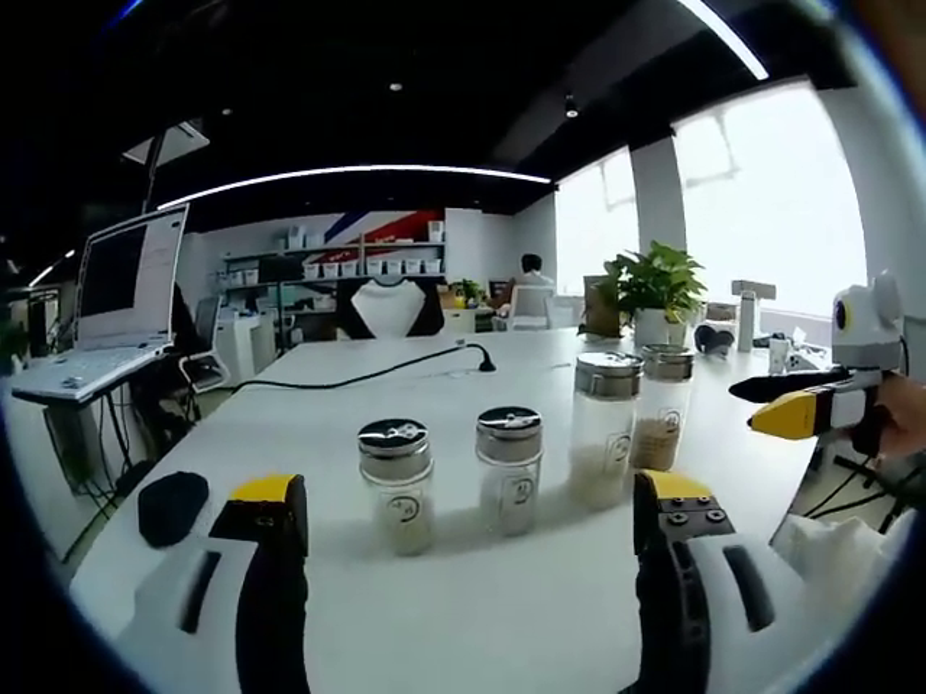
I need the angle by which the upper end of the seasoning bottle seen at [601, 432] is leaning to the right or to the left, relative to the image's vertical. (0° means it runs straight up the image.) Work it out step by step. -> Ends: upper [607, 353]; lower [589, 509]
Result: Right by 7°
